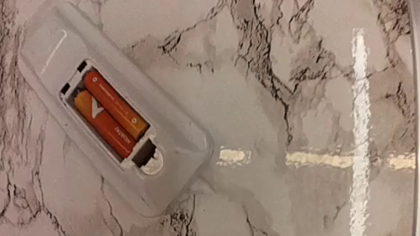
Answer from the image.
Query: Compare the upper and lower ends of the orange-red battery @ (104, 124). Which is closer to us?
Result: Lower.
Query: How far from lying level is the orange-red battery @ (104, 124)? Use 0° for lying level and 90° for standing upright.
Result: 0 deg.
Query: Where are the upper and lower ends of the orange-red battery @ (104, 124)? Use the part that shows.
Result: (78, 94) and (130, 152)
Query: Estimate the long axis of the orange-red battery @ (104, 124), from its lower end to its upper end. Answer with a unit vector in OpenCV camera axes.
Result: (-0.72, -0.65, 0.26)
